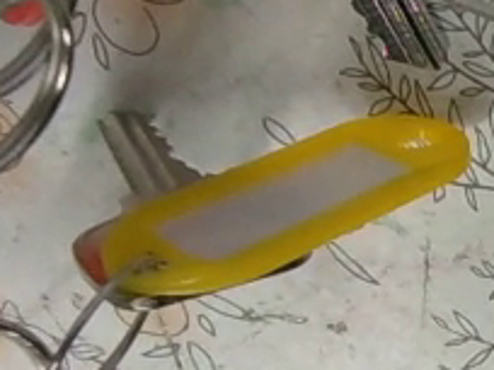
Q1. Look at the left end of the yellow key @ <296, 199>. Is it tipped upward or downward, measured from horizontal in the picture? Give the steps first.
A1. Ends: left <107, 275>; right <464, 132>
Result: downward

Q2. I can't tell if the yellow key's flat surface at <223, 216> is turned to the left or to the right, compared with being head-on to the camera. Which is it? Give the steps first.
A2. Normal (right, down, forward): (-0.09, -0.83, -0.55)
Result: to the left

